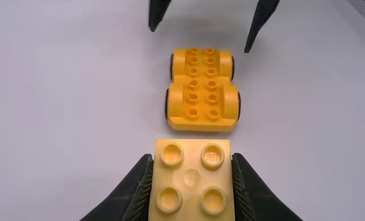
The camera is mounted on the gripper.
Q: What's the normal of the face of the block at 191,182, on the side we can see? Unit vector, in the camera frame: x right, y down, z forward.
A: [-0.06, -0.46, -0.89]
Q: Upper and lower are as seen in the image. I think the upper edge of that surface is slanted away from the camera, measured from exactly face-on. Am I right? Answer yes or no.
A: Yes.
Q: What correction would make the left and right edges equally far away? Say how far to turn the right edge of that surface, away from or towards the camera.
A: Turn it 1° away from the camera.
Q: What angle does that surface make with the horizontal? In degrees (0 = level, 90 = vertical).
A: 11°.
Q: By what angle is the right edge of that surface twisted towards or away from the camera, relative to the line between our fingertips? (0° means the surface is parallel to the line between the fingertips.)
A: 2° towards.
